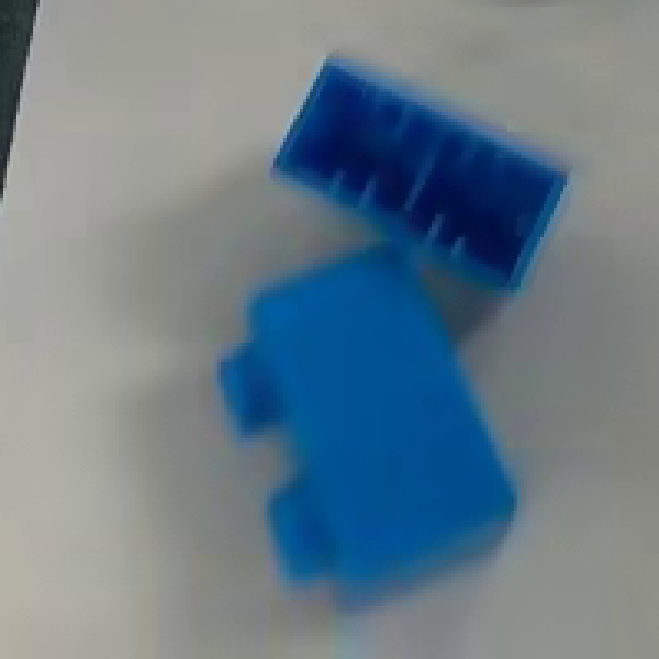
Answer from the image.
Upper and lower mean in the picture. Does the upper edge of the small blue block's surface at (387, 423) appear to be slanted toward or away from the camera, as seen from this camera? away
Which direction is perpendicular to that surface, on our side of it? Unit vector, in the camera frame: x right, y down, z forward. [-0.11, -0.36, -0.92]
